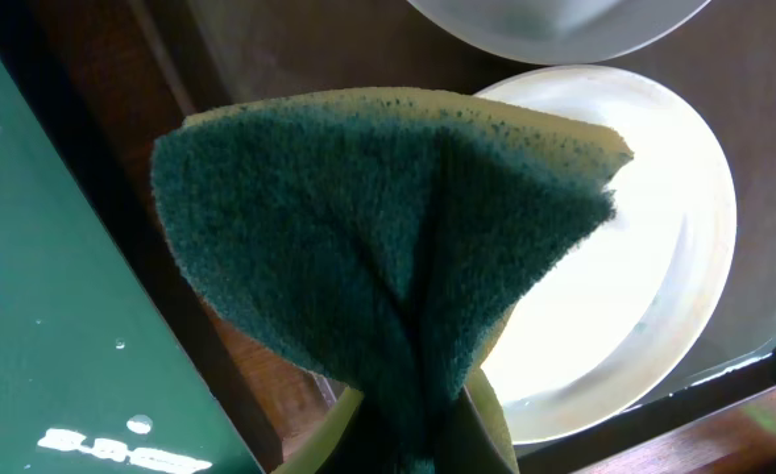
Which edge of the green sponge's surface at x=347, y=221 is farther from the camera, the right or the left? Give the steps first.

Normal (right, down, forward): x=-0.08, y=0.27, z=-0.96
Result: left

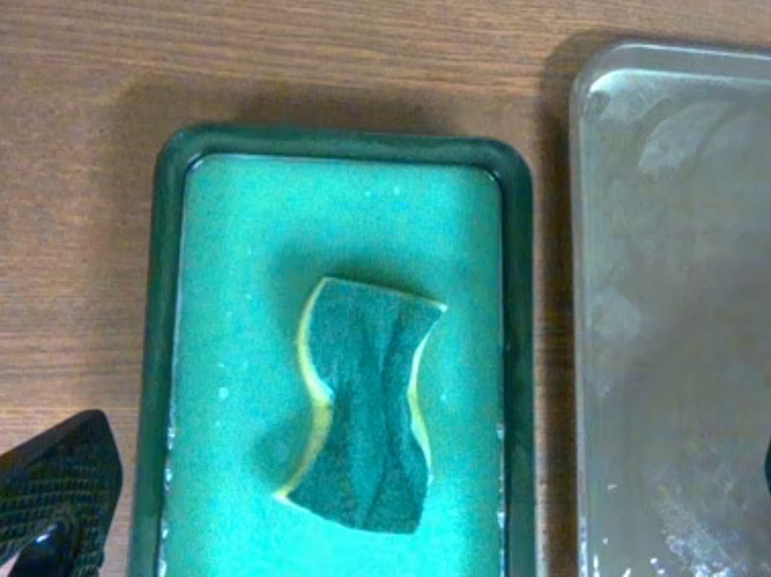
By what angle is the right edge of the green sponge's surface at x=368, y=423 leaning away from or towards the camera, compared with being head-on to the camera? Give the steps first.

Normal (right, down, forward): x=0.12, y=-0.10, z=-0.99
Result: away by 5°

